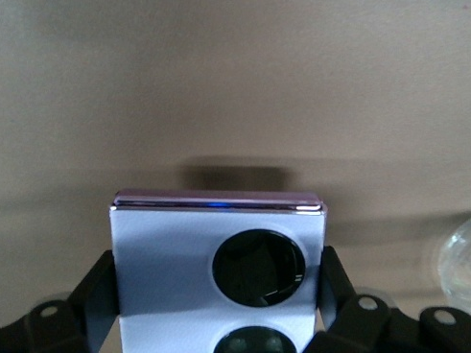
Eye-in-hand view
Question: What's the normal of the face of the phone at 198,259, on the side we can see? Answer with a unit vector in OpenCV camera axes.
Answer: x=-0.07, y=0.34, z=-0.94

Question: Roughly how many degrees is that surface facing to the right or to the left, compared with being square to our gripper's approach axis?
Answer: Left by 4°

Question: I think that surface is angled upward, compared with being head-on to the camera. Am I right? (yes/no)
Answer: No

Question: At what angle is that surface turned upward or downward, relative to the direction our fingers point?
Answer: Down by 5°

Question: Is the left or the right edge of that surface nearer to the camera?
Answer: Right

